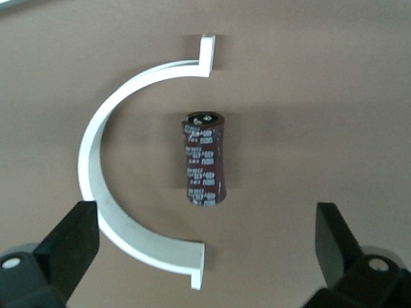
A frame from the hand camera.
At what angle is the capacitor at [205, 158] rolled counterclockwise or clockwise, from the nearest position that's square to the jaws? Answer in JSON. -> {"direction": "none", "degrees": 0}
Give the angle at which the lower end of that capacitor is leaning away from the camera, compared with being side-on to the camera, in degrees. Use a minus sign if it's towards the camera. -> 27
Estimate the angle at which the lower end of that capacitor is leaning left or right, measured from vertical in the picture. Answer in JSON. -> {"direction": "right", "degrees": 2}
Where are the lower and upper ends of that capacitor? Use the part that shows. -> [206, 206] and [203, 111]
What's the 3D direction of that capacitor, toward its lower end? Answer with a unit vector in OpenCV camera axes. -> (0.03, 0.90, 0.44)
